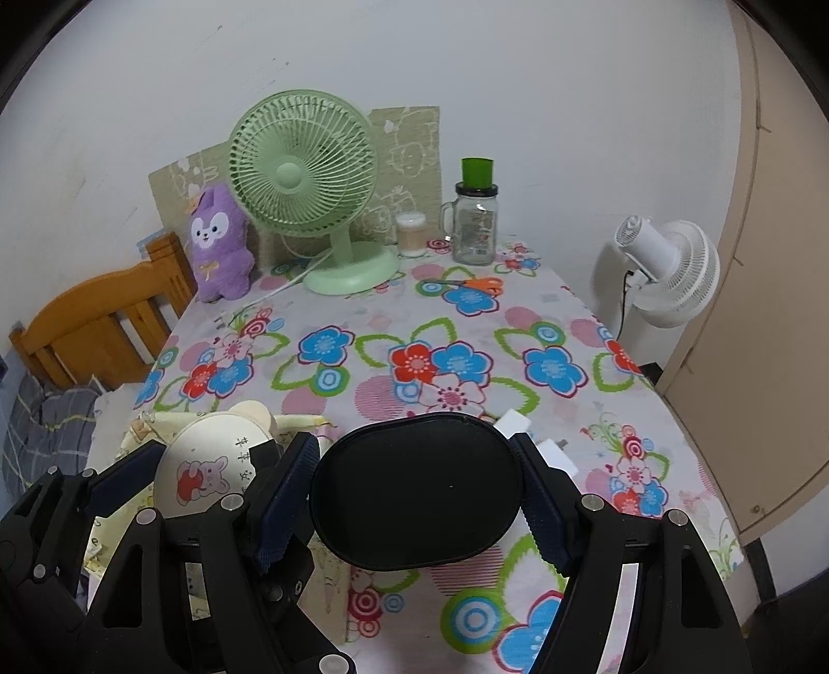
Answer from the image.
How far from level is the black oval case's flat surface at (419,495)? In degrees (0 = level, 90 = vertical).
9°.
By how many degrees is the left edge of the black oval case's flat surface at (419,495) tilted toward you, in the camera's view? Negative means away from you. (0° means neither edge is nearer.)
-5
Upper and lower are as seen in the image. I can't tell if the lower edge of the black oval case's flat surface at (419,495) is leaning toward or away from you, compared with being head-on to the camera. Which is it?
Toward me.
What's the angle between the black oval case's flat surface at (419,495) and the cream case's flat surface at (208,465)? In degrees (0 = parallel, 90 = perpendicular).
5°.
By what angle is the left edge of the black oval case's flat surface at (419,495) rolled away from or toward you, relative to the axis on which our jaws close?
7° away from me.
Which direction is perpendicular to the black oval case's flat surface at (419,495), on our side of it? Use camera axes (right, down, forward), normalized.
(-0.11, -0.65, -0.75)
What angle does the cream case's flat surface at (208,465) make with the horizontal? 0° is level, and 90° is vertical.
7°.
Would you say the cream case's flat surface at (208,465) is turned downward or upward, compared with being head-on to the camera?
Upward.
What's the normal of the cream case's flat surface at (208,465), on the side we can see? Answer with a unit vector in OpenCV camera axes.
(-0.03, -0.68, -0.73)
